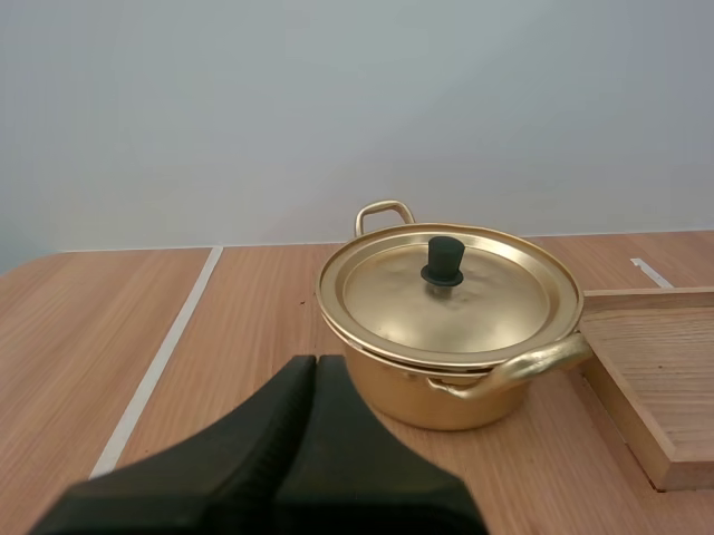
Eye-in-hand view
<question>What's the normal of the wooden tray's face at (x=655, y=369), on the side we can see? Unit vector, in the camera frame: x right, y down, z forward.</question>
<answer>x=-0.04, y=-0.86, z=-0.51</answer>
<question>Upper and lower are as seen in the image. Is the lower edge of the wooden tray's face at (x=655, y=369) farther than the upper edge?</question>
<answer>No</answer>
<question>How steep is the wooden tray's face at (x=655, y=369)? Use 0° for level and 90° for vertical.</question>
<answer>0°</answer>
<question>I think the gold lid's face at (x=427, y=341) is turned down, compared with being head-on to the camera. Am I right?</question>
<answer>No</answer>
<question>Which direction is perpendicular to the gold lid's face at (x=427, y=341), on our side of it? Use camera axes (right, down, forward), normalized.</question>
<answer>x=-0.05, y=-0.87, z=-0.50</answer>
